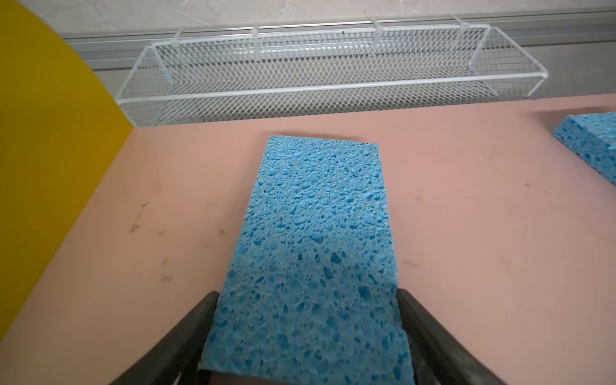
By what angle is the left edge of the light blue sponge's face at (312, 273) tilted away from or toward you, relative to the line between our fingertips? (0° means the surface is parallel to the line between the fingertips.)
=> 0 deg.
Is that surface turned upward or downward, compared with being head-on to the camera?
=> Up.
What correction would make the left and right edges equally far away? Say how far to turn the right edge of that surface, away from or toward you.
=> Turn it toward me by 1 deg.
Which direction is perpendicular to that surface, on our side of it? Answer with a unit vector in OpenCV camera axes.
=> (0.01, -0.59, -0.80)
